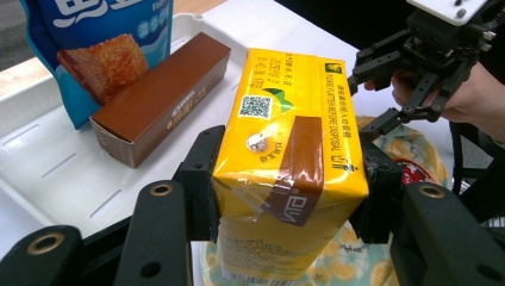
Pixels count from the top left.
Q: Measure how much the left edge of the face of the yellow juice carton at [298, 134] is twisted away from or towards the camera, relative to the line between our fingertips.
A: 5° towards
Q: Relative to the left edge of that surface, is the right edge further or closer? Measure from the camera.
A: further
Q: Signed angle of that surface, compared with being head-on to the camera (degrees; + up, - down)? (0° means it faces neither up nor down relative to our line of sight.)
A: 40
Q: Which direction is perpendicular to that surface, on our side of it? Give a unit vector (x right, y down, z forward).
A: [0.08, -0.60, -0.80]
